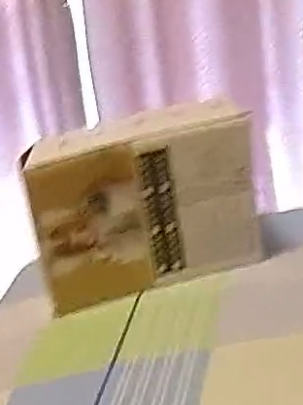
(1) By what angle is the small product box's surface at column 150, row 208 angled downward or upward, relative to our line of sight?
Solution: 14° down
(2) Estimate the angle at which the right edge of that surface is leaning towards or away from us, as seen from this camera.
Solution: 5° away
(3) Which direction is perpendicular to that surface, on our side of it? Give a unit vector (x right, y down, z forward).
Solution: x=0.09, y=0.23, z=-0.97
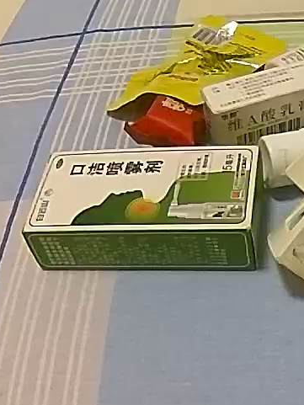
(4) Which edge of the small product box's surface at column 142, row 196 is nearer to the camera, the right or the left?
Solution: right
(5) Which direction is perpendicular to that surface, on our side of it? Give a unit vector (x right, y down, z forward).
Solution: x=-0.21, y=-0.66, z=-0.72
